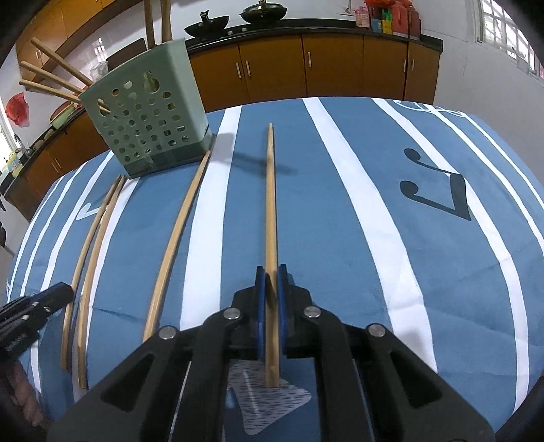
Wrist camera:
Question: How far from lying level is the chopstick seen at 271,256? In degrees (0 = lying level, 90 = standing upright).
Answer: 1 degree

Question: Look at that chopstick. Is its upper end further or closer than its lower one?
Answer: further

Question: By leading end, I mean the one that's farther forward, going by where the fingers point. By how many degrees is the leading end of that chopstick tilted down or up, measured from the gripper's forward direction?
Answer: up by 37 degrees

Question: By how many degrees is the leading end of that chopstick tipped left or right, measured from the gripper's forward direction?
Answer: left by 1 degree

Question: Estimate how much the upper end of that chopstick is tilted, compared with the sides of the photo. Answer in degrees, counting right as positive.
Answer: -1

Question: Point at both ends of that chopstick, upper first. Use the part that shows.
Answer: 269,123 and 273,387

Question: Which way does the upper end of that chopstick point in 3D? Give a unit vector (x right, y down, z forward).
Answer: (-0.01, -0.78, 0.62)

